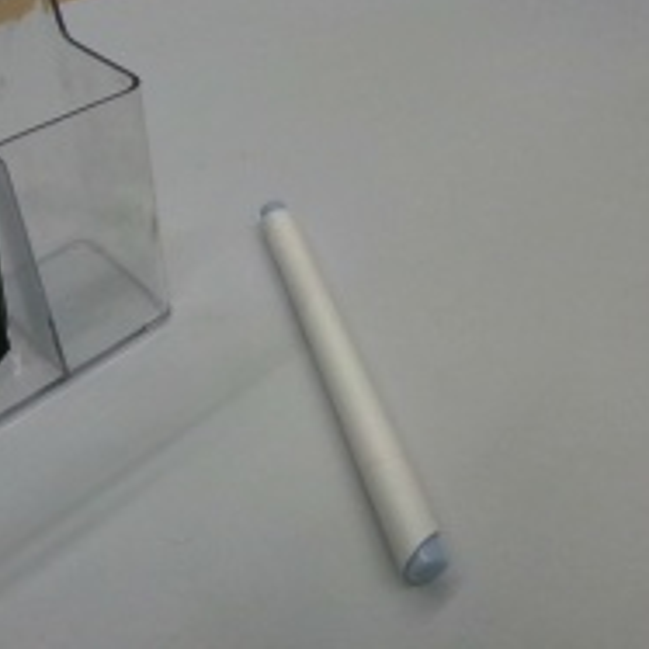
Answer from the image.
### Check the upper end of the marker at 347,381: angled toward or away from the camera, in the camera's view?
away

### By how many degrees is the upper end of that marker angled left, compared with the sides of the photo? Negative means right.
23

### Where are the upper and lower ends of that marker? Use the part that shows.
270,203 and 433,579

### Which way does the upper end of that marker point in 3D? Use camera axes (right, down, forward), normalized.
[-0.30, -0.68, 0.67]

